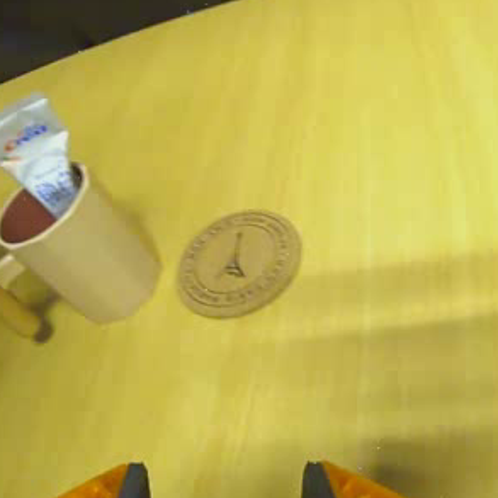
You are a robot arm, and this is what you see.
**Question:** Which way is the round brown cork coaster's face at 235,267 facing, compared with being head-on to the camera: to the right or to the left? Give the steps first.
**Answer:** Normal (right, down, forward): [-0.39, -0.58, -0.71]
Result: Left

